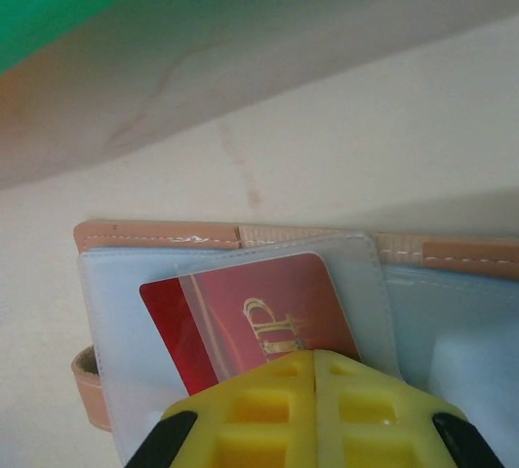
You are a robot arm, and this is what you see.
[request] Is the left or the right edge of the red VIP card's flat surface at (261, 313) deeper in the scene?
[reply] the left edge
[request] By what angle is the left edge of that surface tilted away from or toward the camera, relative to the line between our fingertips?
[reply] 20 degrees away from the camera
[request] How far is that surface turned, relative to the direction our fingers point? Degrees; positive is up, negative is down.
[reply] 9
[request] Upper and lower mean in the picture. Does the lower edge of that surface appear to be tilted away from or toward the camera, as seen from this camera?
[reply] away from the camera
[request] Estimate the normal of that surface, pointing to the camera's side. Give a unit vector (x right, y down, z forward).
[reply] x=-0.47, y=0.28, z=-0.84
